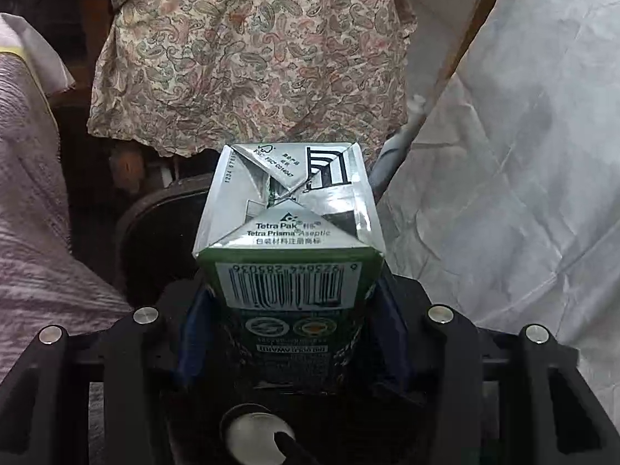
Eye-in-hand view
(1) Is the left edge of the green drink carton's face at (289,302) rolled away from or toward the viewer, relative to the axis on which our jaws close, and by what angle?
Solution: away by 1°
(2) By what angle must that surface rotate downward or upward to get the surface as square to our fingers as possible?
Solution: turn it up by 15°
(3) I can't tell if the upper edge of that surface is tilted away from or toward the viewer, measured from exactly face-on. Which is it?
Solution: toward
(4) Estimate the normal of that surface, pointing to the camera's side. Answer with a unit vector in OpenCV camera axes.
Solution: x=0.03, y=0.67, z=-0.75
